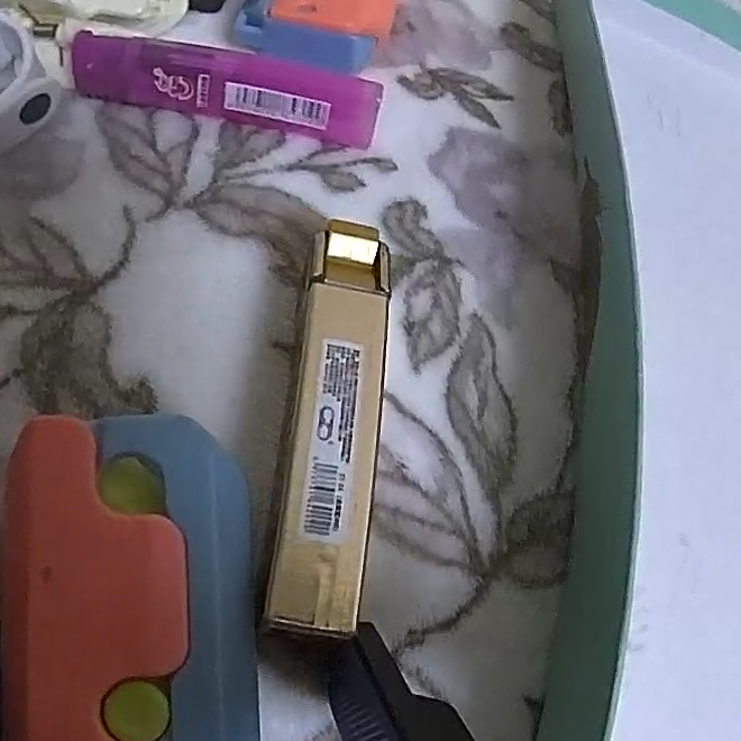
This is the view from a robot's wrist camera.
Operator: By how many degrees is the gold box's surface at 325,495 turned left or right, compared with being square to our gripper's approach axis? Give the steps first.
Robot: Normal (right, down, forward): [0.24, -0.42, -0.88]
Fingers: [-0.29, -0.14, 0.95]
Result: 2 deg left
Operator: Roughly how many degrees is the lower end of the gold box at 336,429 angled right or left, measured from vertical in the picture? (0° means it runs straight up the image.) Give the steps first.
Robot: Ends: lower 308,635; upper 354,222
Result: 6 deg left
